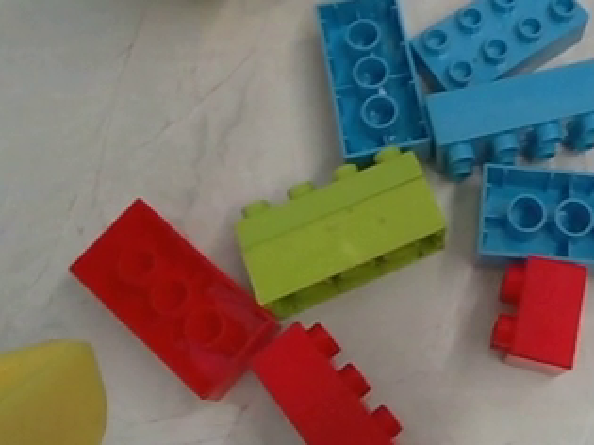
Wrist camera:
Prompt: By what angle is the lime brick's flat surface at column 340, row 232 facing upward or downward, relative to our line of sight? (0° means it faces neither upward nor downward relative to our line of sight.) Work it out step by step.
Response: Normal (right, down, forward): x=-0.16, y=-0.25, z=-0.96
Result: 14° up

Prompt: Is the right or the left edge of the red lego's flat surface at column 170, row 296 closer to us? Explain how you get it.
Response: Normal (right, down, forward): x=-0.09, y=-0.29, z=-0.95
Result: Right

